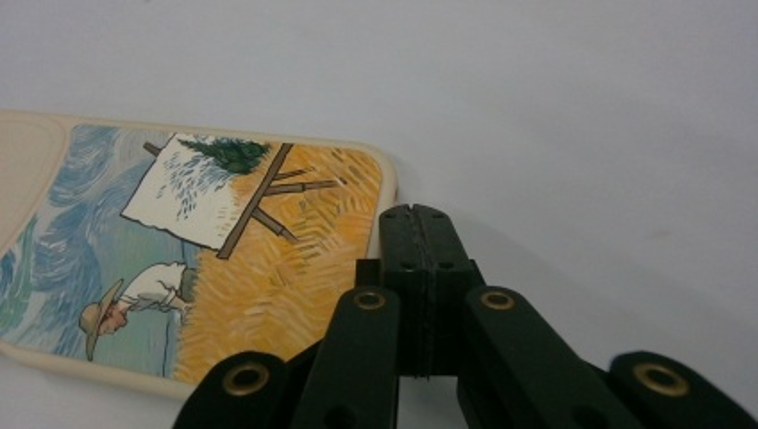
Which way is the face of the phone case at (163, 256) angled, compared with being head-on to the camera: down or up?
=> up
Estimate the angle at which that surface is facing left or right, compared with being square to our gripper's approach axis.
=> left by 9°
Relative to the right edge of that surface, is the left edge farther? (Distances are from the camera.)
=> yes
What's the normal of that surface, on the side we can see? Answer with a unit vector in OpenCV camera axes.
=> (-0.11, -0.45, -0.89)
